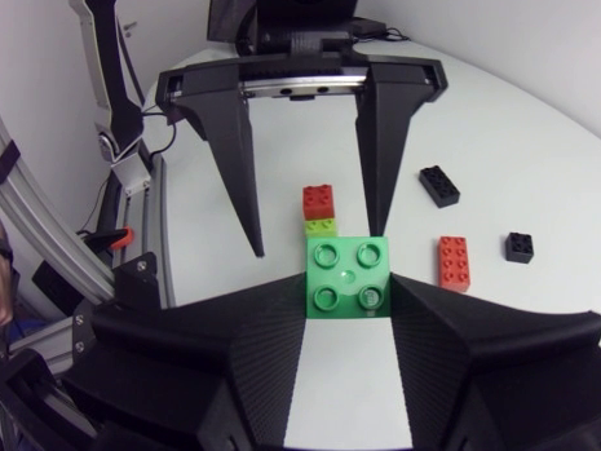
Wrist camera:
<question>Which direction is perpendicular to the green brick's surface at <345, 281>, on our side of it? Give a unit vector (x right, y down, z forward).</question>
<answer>[-0.16, -0.23, -0.96]</answer>
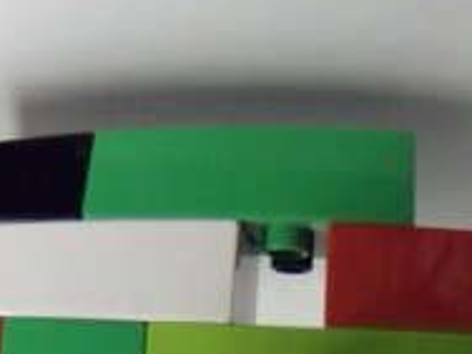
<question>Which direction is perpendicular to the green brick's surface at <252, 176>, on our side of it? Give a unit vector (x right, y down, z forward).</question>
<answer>[-0.15, -0.36, -0.92]</answer>
